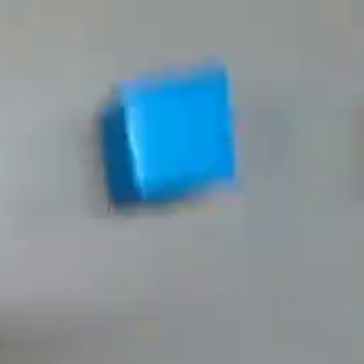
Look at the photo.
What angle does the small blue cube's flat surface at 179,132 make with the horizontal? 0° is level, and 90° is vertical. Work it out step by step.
Normal (right, down, forward): (0.32, -0.14, -0.94)
Up: (0.35, -0.10, -0.93)
Result: 3 degrees
